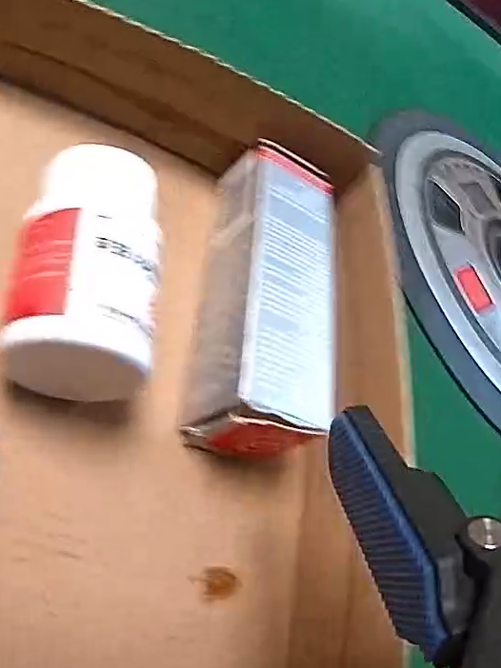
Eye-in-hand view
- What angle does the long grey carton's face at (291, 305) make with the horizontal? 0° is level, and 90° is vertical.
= 1 degree
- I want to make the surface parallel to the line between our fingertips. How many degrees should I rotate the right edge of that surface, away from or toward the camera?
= turn it toward the camera by 24 degrees
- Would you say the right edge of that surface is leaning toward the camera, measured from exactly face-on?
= no
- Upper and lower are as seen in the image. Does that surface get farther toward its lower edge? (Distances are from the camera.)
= no
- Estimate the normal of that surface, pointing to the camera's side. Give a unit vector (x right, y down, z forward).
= [0.53, -0.40, -0.75]
